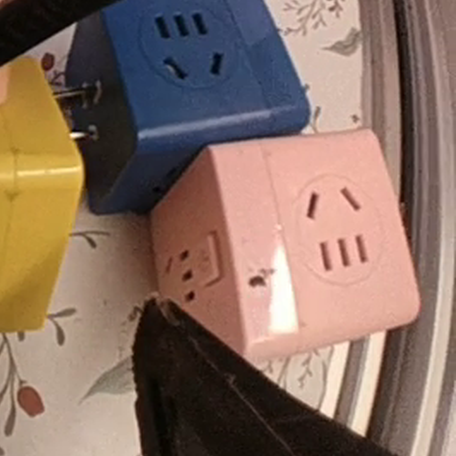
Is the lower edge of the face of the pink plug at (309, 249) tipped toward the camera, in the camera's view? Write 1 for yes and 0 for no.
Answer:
1
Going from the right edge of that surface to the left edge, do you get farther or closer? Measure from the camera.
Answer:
Closer.
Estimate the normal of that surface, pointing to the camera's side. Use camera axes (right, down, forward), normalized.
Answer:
(0.39, -0.30, -0.87)
